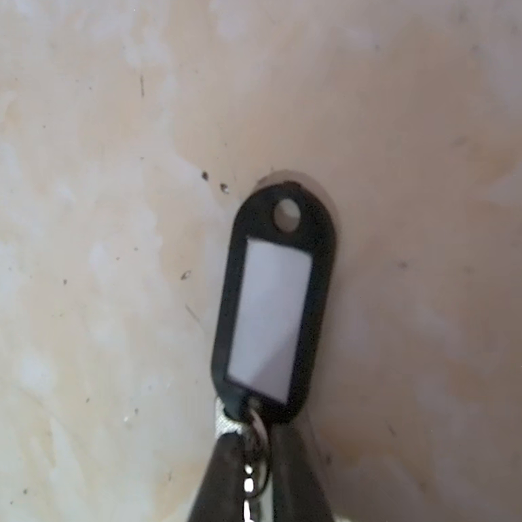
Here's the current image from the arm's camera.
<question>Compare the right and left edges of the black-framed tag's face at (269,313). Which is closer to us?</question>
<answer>The right edge.</answer>
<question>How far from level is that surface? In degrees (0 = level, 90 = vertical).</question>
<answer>3°.</answer>
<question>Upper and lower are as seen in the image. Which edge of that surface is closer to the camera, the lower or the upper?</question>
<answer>The upper edge.</answer>
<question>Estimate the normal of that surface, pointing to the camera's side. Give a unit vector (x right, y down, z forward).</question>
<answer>x=-0.45, y=0.13, z=-0.89</answer>
